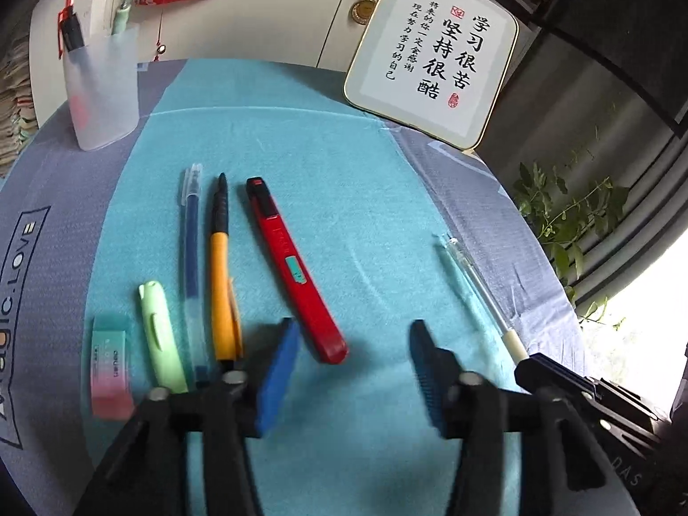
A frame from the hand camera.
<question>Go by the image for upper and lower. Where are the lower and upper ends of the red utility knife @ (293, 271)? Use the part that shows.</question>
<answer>(340, 362) and (252, 177)</answer>
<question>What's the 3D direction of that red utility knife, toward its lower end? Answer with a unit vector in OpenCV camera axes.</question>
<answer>(0.46, 0.80, -0.37)</answer>
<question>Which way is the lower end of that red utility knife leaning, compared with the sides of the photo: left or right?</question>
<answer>right</answer>
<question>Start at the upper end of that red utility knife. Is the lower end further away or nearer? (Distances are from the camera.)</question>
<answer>nearer</answer>
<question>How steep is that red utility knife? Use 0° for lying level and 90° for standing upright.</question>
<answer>1 deg</answer>
